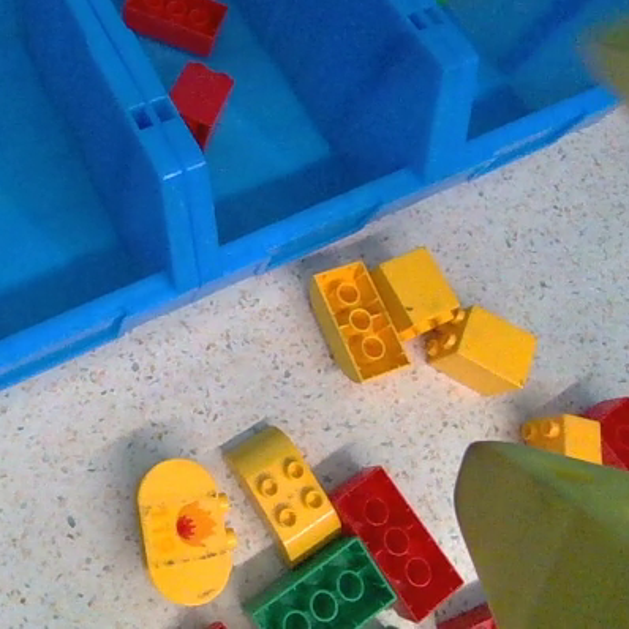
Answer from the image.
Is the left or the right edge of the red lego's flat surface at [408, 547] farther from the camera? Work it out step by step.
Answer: Normal (right, down, forward): x=0.26, y=-0.27, z=-0.92
Result: The right edge
